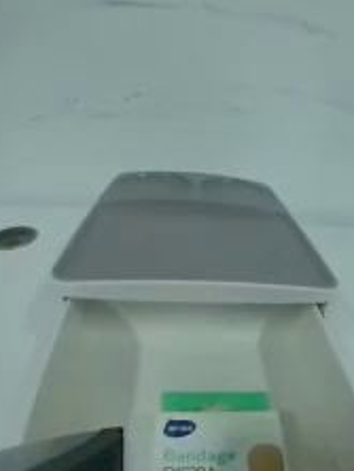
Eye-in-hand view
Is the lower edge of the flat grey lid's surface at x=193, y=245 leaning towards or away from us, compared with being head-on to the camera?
towards
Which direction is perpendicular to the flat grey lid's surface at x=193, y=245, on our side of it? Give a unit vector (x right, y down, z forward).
[0.04, -0.90, -0.44]
